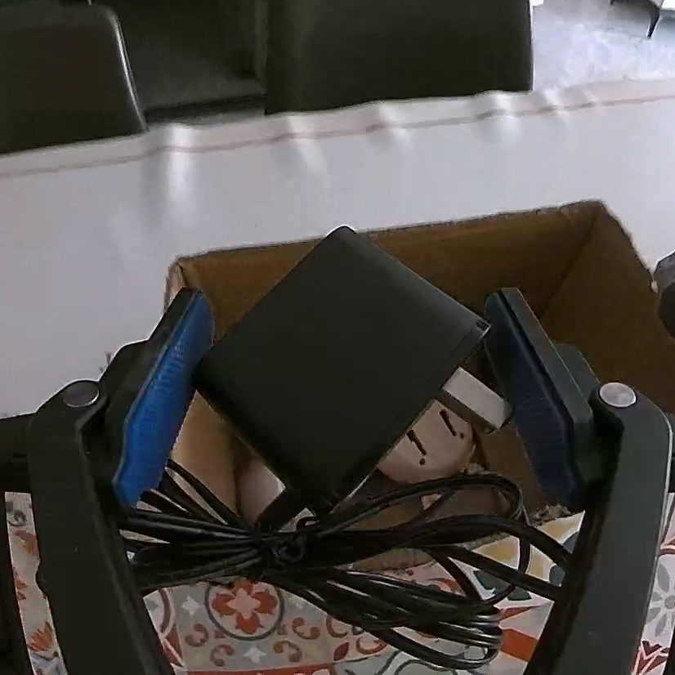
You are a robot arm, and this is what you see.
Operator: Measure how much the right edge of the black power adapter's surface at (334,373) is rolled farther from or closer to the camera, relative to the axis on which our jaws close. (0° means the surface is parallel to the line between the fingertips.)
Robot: 3° closer to the camera.
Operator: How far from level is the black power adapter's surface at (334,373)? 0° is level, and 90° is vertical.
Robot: 7°.
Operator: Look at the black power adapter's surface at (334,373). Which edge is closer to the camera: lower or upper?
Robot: The lower edge.
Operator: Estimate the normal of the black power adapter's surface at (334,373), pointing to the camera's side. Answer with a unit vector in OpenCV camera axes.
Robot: (-0.06, -0.31, -0.95)
